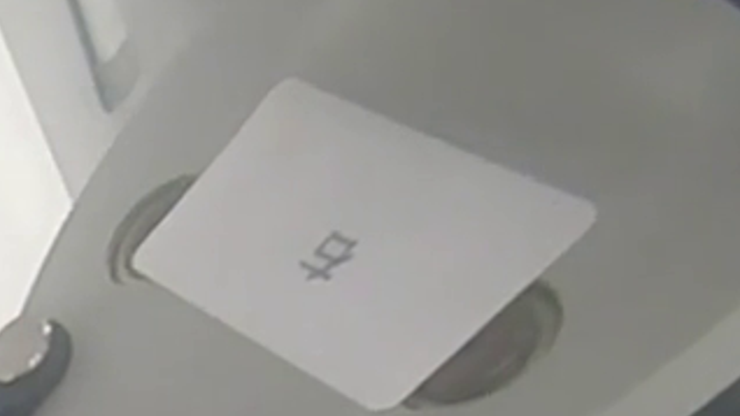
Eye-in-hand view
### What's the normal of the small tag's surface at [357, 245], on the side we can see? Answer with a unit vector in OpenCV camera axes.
[-0.26, -0.61, -0.75]

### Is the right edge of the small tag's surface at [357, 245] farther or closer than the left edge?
closer

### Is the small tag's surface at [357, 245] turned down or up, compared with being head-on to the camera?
up

